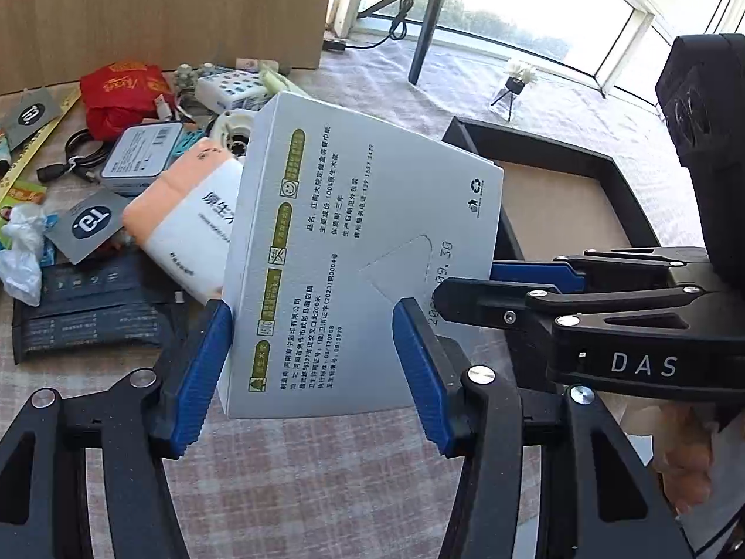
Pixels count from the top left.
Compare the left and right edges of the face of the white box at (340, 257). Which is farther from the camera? Right.
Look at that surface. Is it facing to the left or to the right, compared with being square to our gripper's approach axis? Right.
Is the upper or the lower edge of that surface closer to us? Upper.
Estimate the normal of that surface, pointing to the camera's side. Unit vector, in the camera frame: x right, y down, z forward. x=0.50, y=0.18, z=-0.84
